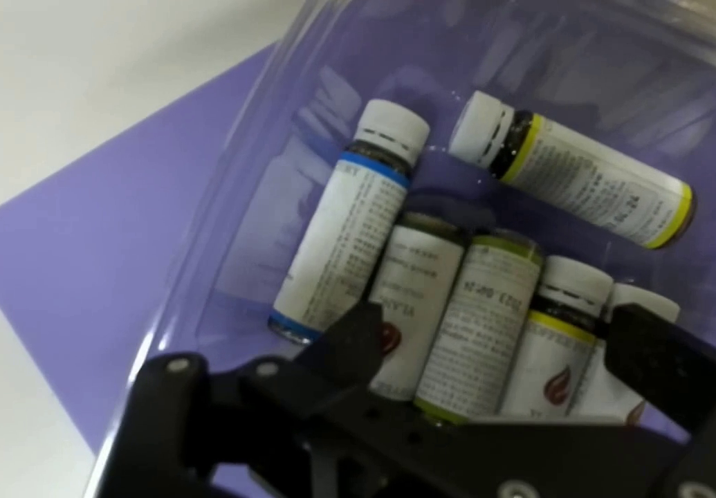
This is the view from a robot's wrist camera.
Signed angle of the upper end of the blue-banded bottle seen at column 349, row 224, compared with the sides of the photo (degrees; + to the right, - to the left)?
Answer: 26
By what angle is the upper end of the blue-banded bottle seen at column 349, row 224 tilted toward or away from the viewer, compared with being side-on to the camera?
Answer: 5 deg away from the viewer
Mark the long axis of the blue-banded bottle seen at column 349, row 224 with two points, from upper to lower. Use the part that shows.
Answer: column 407, row 108 and column 292, row 340
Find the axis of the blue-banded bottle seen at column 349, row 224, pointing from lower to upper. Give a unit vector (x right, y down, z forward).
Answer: (0.44, -0.90, 0.05)
